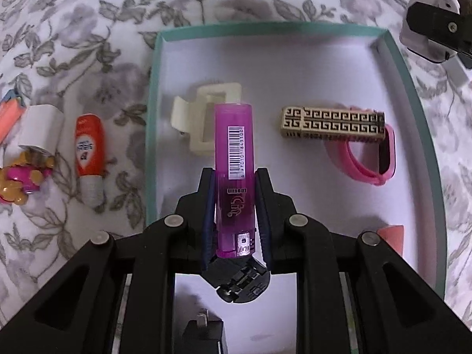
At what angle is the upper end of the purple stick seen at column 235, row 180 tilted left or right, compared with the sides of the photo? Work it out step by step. Ends: upper column 233, row 103; lower column 236, row 257
Result: 1 deg left
